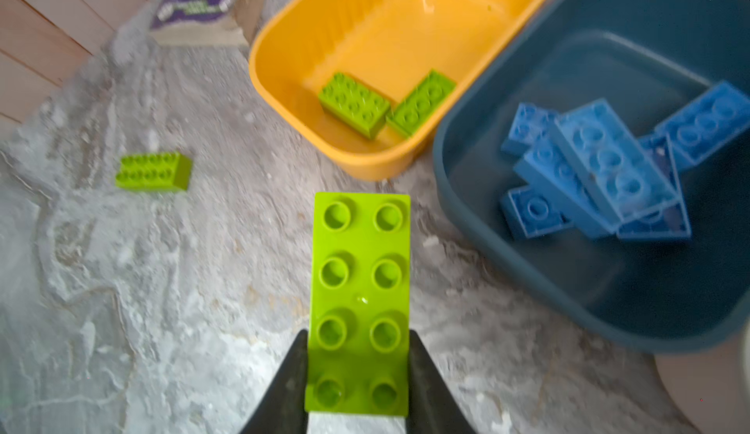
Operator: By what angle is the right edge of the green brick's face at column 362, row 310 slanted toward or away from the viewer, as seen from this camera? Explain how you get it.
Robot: Normal (right, down, forward): (0.06, -0.06, -1.00)
Result: 0 degrees
